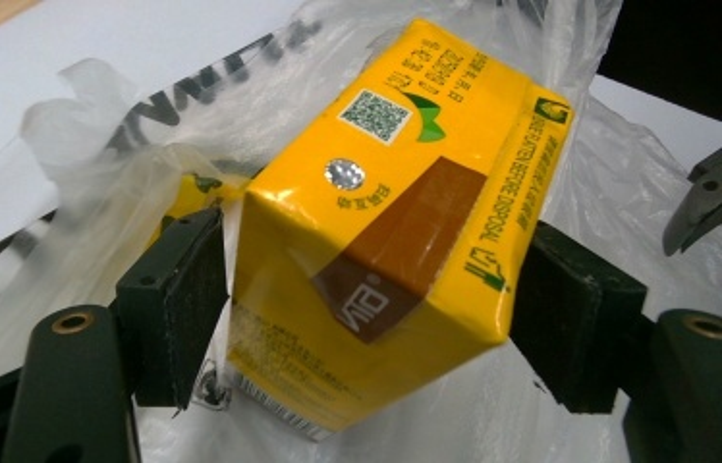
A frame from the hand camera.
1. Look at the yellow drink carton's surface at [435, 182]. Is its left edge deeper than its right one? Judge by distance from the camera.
no
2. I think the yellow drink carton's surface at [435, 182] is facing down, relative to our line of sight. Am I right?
no
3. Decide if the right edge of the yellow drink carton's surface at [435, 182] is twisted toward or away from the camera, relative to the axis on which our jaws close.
away
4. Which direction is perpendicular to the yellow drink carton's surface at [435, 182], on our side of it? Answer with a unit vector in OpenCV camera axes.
(0.26, -0.51, -0.82)
